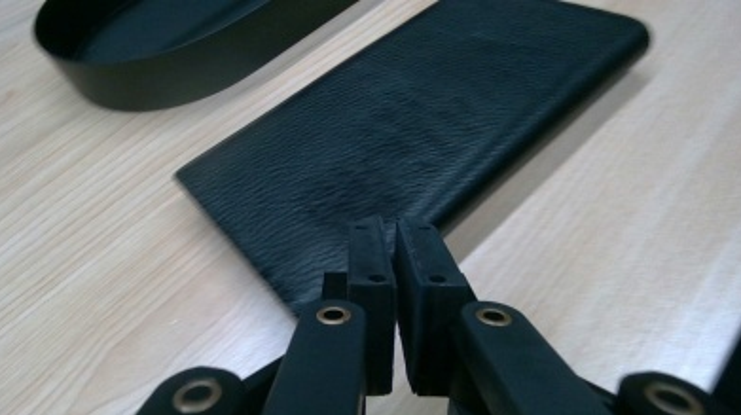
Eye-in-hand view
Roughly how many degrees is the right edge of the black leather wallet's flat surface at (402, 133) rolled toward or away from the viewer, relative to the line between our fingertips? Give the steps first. Normal (right, down, forward): (-0.10, -0.59, -0.80)
Line between the fingertips: (1.00, 0.00, 0.05)
Result: Toward the viewer by 8 deg.
